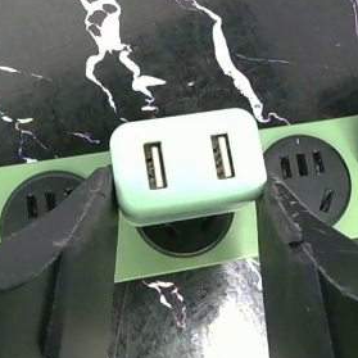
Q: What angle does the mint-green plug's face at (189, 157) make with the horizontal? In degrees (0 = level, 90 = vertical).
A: 13°
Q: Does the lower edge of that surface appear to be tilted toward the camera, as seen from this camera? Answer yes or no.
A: yes
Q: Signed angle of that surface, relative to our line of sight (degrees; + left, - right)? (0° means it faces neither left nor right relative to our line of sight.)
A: -3
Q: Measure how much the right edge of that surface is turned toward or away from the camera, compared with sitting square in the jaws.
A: 3° away
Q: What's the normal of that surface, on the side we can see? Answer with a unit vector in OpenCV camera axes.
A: [0.03, -0.25, -0.97]
